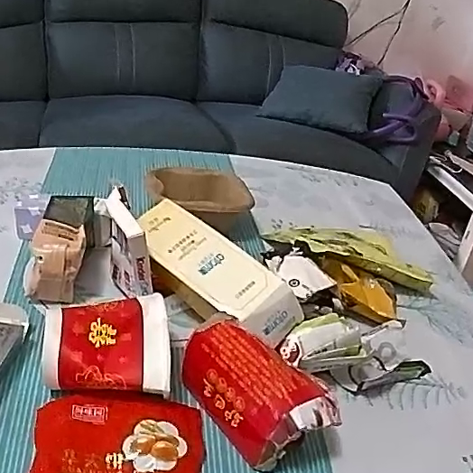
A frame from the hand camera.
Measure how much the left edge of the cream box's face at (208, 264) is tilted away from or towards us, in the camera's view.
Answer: 2° towards.
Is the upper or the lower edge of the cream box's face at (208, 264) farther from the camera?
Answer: Upper.
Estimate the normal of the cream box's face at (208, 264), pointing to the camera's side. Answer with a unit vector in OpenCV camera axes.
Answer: [0.07, -0.60, -0.79]
